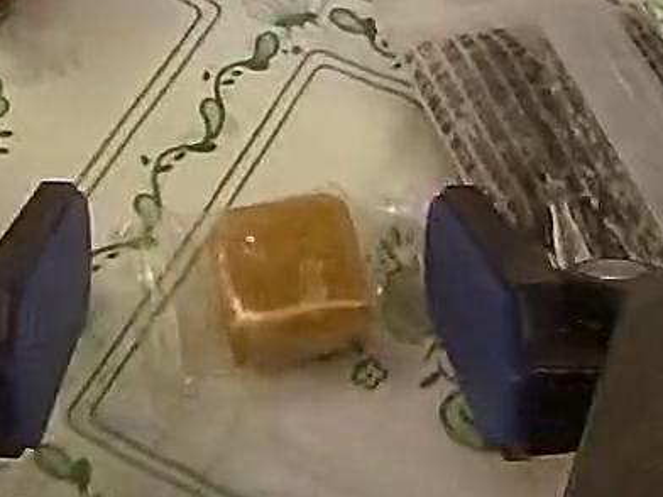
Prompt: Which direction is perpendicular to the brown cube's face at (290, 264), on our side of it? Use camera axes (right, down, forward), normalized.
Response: (0.05, -0.50, -0.86)

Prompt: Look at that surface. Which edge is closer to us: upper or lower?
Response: lower

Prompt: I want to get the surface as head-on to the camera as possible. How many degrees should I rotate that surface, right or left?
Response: turn it 1° left

